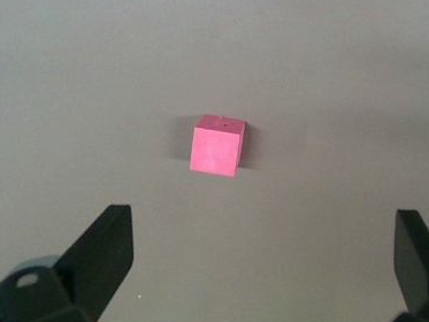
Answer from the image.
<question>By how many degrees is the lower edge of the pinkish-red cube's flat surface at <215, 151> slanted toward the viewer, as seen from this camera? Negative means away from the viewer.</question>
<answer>-21</answer>
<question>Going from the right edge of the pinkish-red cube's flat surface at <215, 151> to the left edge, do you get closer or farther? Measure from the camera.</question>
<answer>Farther.</answer>
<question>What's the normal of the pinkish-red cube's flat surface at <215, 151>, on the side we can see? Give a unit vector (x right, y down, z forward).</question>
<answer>x=-0.19, y=0.37, z=-0.91</answer>
